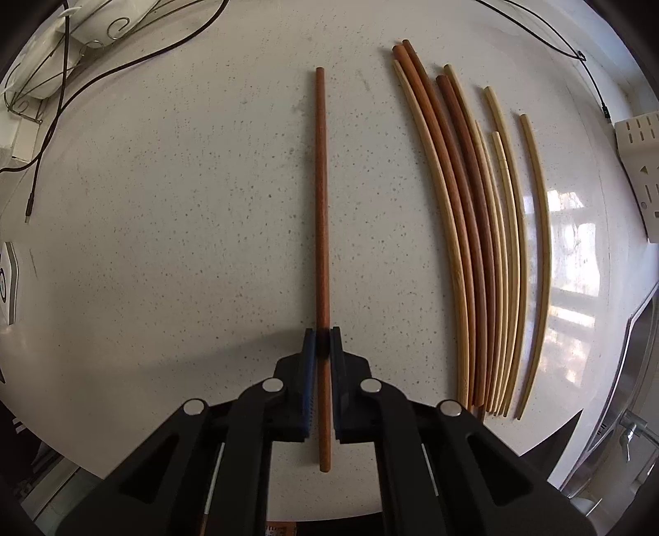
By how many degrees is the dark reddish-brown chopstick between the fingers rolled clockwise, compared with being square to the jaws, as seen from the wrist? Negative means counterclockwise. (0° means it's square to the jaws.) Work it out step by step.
Ends: upper column 320, row 67; lower column 325, row 472
Axis, lower to upper (right, down, forward): [-0.01, -1.00, -0.06]
Fingers: [-0.03, -0.23, 0.97]
Result: -1
